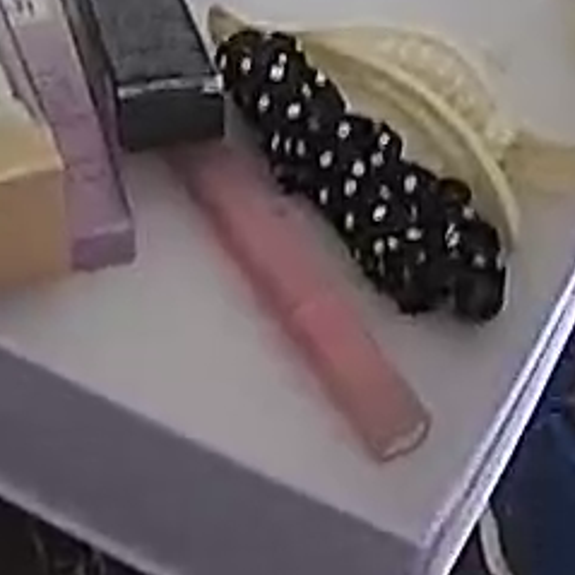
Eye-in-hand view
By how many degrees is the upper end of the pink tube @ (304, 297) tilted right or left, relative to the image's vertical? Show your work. Ends: upper (198, 141); lower (410, 453)
Result: 34° left
